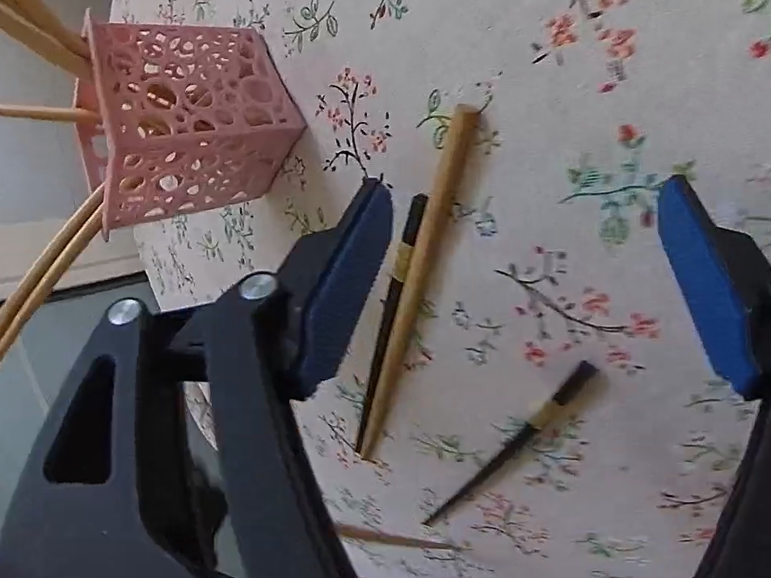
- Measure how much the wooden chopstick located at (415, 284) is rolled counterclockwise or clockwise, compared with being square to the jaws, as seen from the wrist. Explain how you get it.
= Ends: upper (468, 106); lower (366, 459)
Axis, lower to upper (right, down, forward): [0.20, -0.74, -0.65]
Fingers: [0.24, -0.65, 0.72]
Result: CW by 18°
